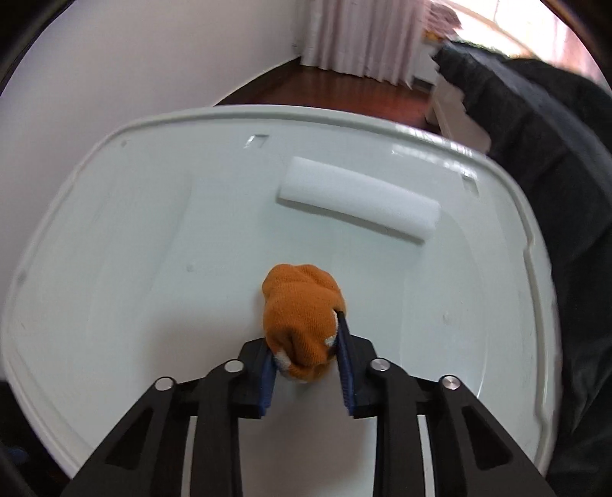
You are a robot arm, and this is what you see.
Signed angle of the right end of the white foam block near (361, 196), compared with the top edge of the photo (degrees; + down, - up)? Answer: 19
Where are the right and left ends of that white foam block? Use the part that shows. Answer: (436, 226) and (283, 173)
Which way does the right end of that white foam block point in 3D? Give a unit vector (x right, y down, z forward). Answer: [0.93, 0.33, -0.18]
